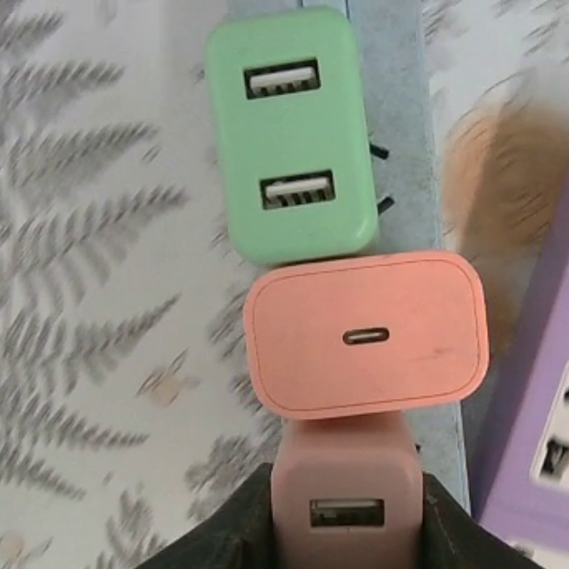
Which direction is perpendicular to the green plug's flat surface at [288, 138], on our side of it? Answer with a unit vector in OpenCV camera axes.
(-0.13, -0.01, -0.99)
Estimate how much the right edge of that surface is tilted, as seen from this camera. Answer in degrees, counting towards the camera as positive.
7
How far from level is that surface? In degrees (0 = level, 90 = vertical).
1°
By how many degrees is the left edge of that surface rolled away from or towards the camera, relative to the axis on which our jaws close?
away by 1°
